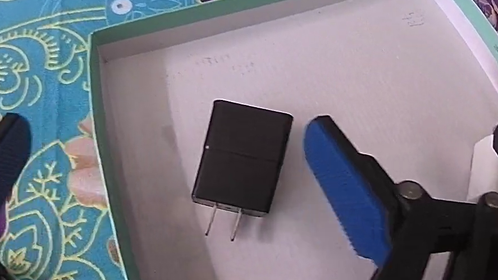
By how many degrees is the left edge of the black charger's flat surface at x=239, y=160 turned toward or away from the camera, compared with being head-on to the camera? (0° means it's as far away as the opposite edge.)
Toward the camera by 4 deg

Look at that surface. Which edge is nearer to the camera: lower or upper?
The lower edge

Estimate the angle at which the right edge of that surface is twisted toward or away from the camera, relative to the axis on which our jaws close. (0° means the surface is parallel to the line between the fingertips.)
Toward the camera by 8 deg

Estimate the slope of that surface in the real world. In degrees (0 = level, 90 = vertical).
7 deg

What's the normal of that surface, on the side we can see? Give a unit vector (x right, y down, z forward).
x=0.10, y=-0.22, z=-0.97

